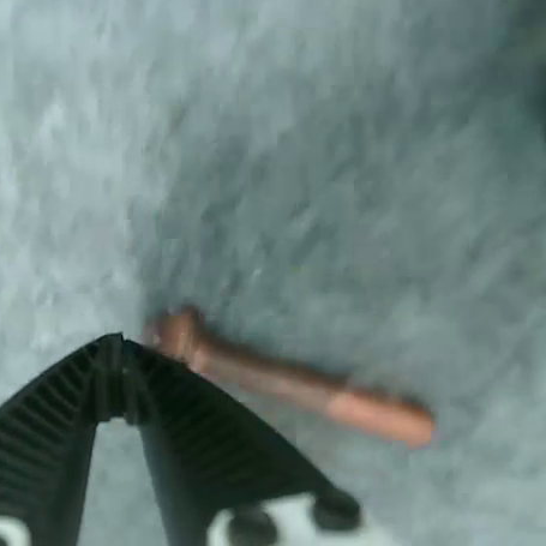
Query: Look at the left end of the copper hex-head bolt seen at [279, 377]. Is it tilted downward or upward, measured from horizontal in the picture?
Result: up
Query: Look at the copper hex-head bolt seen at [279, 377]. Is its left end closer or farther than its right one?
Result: closer
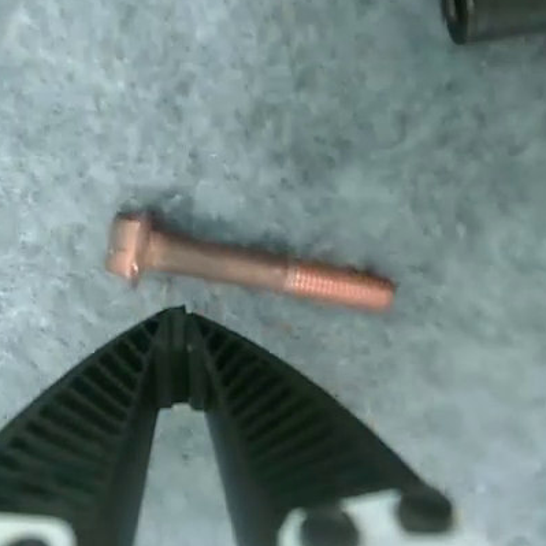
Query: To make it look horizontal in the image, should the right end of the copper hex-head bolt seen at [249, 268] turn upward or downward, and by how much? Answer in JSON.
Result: {"turn": "up", "degrees": 10}
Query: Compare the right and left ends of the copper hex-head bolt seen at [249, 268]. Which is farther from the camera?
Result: the right end
